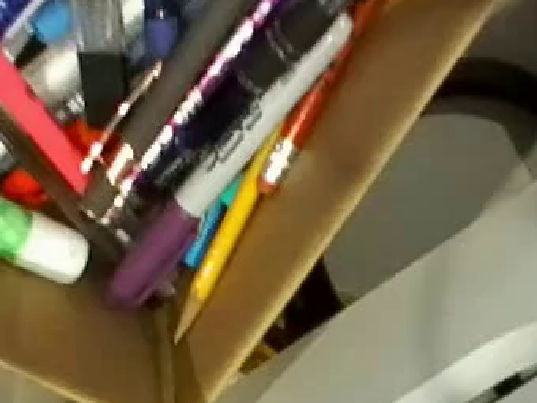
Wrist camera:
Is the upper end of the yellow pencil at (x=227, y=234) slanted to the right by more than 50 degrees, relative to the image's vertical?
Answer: no
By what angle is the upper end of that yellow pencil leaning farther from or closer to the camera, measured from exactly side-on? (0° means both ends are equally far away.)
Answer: closer by 7 degrees
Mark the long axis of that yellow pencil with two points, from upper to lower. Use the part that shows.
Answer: (x=276, y=129) and (x=178, y=337)
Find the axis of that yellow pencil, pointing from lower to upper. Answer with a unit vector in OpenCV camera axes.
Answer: x=0.46, y=-0.89, z=-0.08
